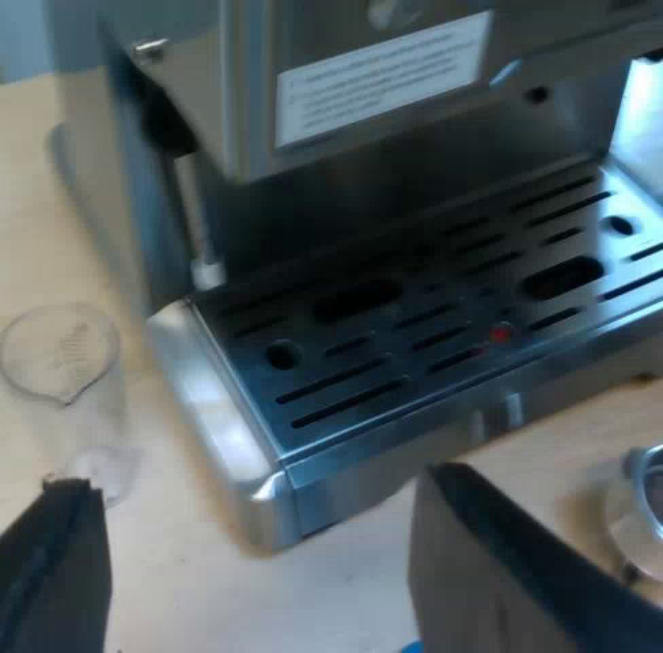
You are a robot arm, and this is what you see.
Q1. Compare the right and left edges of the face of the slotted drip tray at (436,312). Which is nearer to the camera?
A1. left

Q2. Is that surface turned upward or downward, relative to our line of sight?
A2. up

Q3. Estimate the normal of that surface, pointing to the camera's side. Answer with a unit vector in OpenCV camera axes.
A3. x=0.09, y=-0.63, z=-0.77

